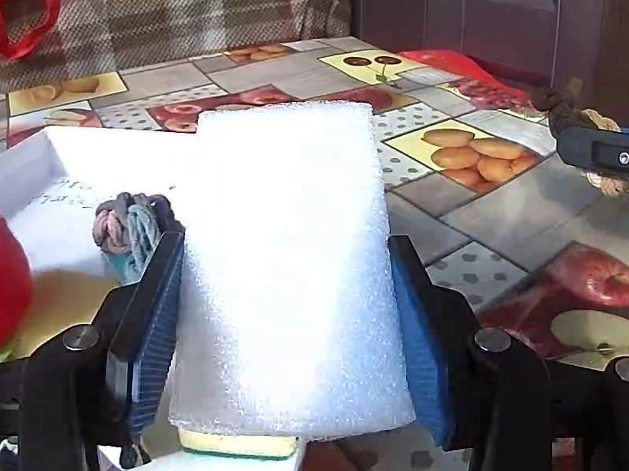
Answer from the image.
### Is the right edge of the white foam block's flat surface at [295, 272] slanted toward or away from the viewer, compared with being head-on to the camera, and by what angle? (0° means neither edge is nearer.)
0°

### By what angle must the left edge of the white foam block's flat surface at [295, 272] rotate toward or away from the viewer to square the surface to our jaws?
Turn it 2° toward the viewer

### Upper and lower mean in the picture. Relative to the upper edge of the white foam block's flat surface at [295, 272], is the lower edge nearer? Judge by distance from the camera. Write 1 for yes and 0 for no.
1

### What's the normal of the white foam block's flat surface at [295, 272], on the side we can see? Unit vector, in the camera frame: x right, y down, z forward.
[0.03, -0.42, -0.91]

